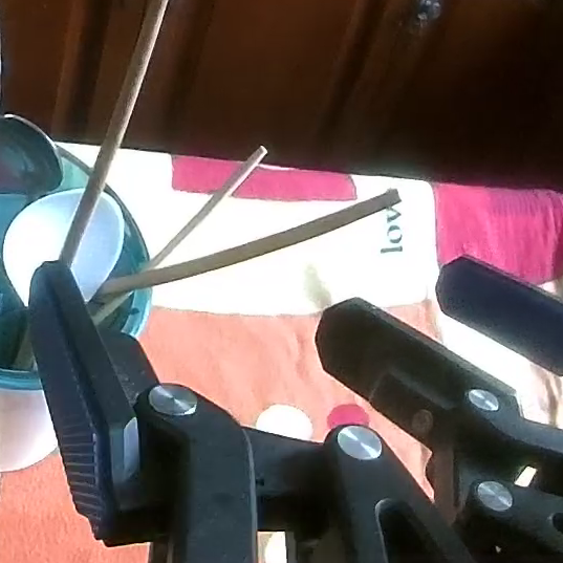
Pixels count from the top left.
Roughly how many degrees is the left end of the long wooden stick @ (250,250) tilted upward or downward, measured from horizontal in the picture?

down by 18°

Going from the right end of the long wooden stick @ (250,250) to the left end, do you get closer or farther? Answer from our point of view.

farther

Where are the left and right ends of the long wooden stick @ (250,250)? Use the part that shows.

(97,294) and (399,197)

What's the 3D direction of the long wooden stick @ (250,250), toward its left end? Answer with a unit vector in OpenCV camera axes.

x=-0.84, y=0.20, z=0.50

